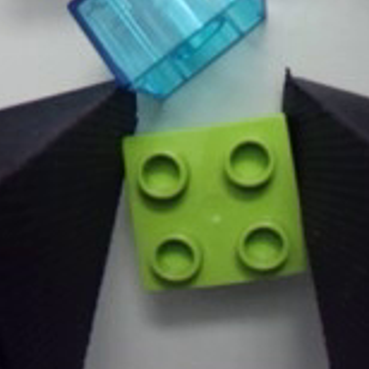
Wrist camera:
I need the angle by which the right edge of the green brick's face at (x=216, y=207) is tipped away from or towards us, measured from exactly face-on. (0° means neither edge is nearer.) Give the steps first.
Normal (right, down, forward): [-0.15, 0.08, -0.98]
Result: 5° towards
